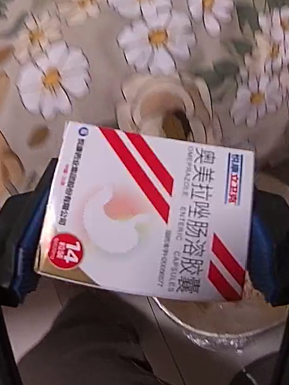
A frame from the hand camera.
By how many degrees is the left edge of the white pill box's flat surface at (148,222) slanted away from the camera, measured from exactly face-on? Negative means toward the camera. -5
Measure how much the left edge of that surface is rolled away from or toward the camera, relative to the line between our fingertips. 4° toward the camera.
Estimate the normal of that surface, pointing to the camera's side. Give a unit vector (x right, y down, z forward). x=0.07, y=-0.16, z=-0.98
